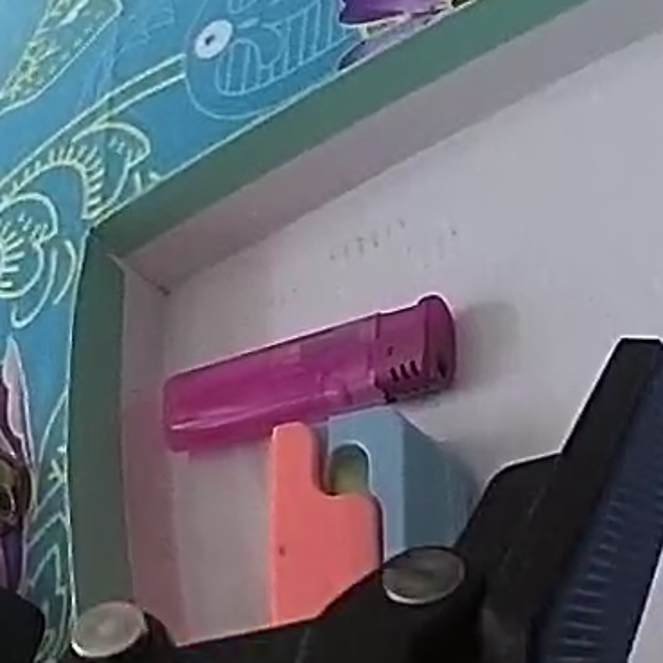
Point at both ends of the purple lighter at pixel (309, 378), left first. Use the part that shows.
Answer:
(160, 421) and (458, 334)
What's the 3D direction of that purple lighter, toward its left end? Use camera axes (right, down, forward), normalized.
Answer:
(-0.79, 0.25, 0.56)
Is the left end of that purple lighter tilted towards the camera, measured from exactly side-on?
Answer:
no
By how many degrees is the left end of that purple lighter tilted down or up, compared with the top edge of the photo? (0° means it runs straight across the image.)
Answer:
16° down
